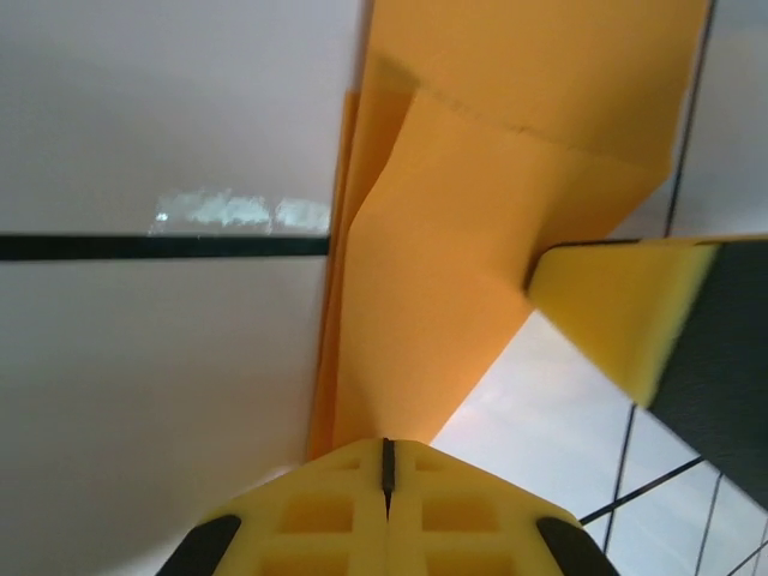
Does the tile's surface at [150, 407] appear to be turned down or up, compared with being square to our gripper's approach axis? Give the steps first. Normal (right, down, forward): [0.54, 0.21, -0.81]
Fingers: [0.00, -0.44, 0.90]
Result: up
